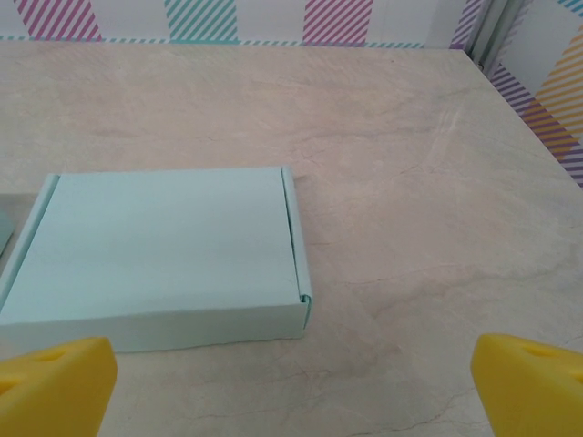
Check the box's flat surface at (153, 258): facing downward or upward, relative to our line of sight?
upward

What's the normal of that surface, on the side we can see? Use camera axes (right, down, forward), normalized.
(0.06, -0.65, -0.76)

